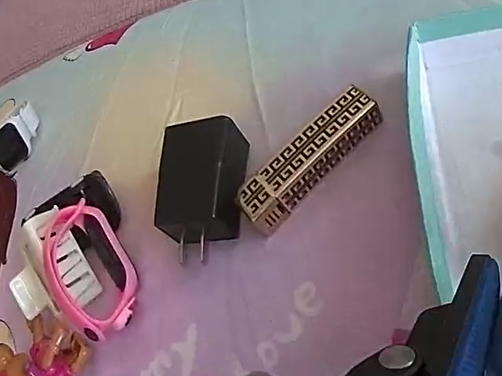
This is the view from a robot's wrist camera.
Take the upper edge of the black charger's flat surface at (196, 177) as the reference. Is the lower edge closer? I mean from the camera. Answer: yes
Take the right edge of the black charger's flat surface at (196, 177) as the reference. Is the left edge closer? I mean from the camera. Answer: no
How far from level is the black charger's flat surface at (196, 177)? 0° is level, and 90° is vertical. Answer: 7 degrees
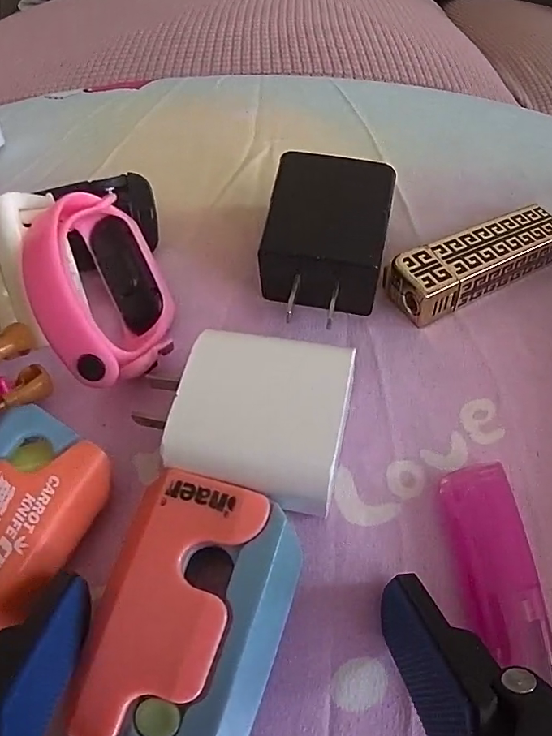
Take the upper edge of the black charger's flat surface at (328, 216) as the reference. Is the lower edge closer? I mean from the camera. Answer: yes
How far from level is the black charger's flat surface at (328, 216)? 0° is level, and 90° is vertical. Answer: 7 degrees
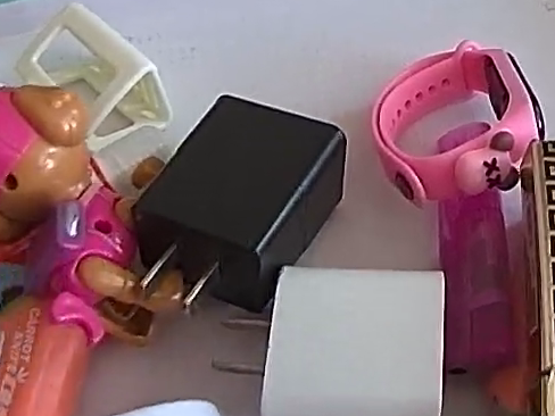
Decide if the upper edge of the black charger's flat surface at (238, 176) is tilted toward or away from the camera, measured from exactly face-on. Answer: away
